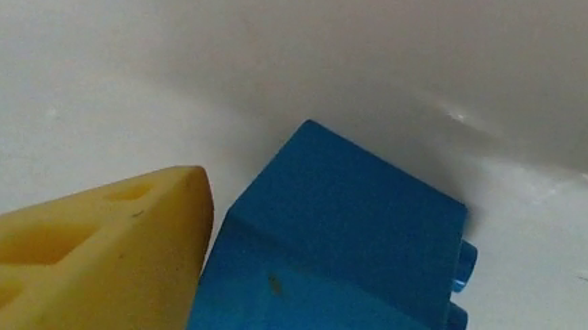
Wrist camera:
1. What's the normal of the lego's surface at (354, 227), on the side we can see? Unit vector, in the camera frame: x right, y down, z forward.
(0.32, -0.75, -0.58)
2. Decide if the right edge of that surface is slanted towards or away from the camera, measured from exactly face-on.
Away
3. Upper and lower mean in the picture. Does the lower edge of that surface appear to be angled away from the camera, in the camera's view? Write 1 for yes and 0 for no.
0
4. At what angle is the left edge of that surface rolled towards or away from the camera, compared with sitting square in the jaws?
Towards by 24°
